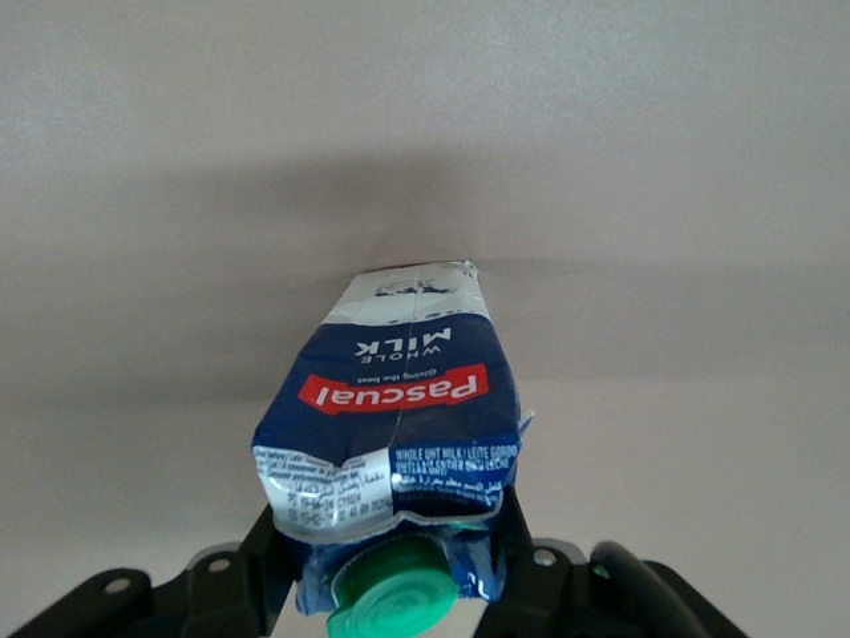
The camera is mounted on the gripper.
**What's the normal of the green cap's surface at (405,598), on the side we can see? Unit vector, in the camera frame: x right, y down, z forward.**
[0.21, 0.35, -0.91]

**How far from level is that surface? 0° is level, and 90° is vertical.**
15°

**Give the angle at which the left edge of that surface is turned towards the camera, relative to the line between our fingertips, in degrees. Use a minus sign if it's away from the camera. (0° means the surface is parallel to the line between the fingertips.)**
12

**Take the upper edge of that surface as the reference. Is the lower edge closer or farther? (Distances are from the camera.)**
Farther

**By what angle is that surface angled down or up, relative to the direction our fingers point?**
Down by 15°

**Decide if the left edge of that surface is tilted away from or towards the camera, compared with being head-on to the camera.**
Towards

